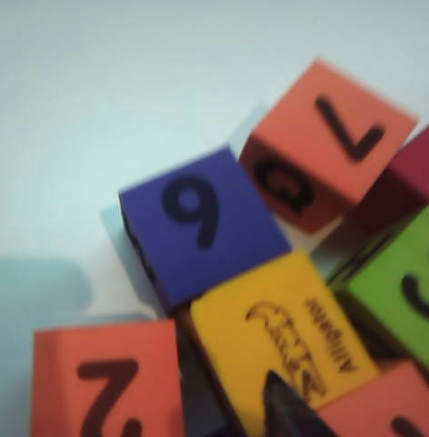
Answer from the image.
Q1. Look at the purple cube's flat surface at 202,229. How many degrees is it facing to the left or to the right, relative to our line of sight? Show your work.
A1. Normal (right, down, forward): [0.15, -0.34, -0.93]
Result: 7 deg to the right

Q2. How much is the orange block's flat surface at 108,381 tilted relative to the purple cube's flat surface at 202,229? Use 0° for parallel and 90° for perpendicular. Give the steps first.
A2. Normal (right, down, forward): [0.15, -0.34, -0.93]
Other normal: [0.15, -0.34, -0.93]
Result: 0 deg

